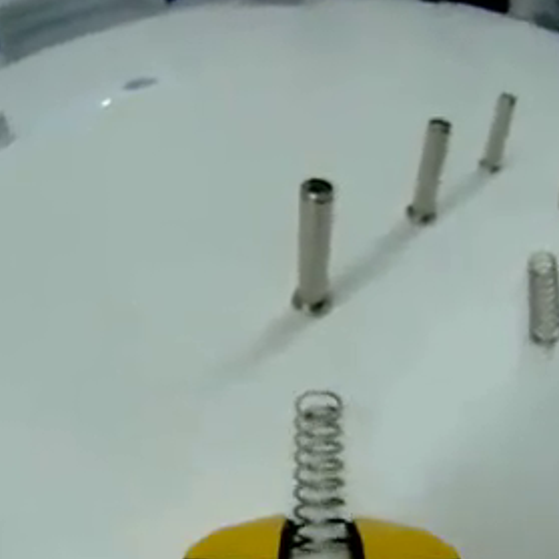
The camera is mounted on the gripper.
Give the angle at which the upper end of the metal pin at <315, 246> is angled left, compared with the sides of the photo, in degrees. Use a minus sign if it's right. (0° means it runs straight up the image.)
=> -3
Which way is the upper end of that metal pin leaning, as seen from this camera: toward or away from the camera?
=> Toward the camera.
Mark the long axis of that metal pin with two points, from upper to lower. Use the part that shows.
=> <318, 179> and <311, 313>
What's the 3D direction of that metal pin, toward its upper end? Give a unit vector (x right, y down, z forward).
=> [-0.02, -0.71, -0.70]
